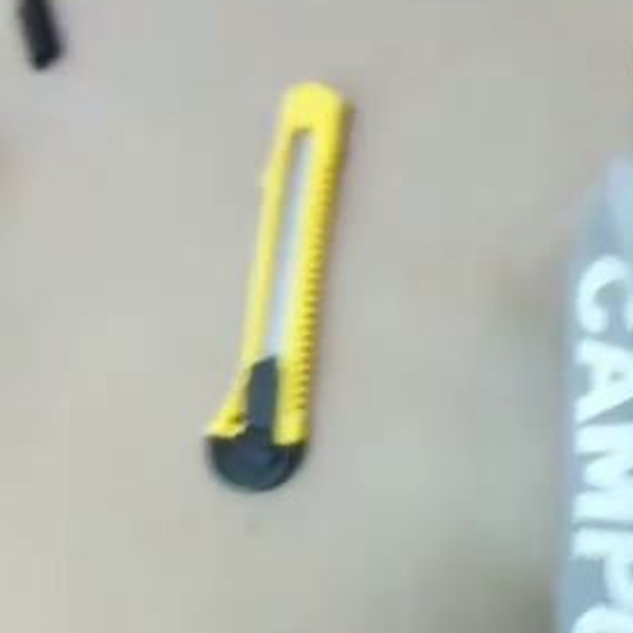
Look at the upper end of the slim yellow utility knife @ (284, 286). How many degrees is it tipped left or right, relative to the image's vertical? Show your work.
Ends: upper (322, 84); lower (256, 490)
Result: Right by 9 degrees.
